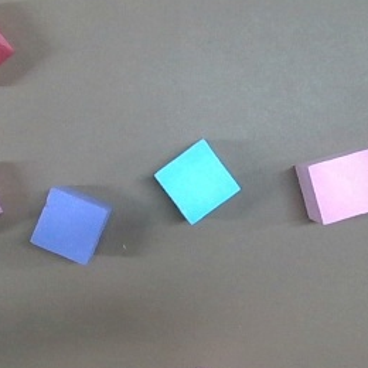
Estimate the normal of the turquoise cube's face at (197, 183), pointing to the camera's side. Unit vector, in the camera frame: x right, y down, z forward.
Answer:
x=-0.02, y=0.06, z=-1.00
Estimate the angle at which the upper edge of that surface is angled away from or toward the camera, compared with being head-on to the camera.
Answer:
3 degrees toward
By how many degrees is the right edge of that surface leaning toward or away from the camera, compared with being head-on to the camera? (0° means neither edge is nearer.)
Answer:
0 degrees
